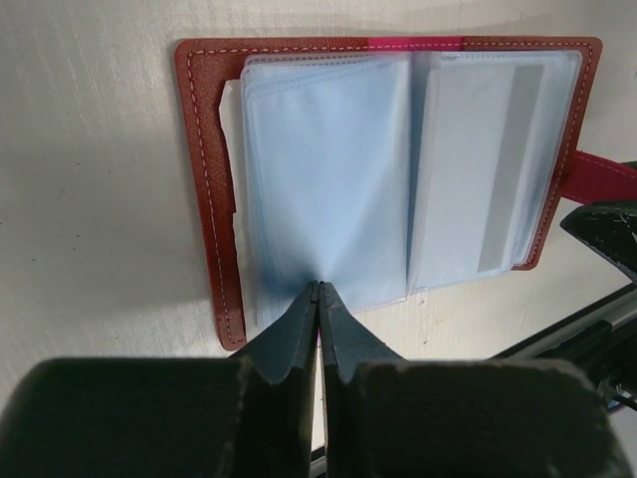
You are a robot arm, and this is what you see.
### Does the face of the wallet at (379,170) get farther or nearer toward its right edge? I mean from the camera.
Farther.

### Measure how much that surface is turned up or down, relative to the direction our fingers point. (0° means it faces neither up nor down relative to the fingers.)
25 degrees up.

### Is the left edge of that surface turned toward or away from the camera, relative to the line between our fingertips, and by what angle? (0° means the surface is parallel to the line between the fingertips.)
23 degrees toward.

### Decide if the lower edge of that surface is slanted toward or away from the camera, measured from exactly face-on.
Away.

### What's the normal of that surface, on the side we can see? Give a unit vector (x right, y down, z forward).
x=0.37, y=0.38, z=-0.84

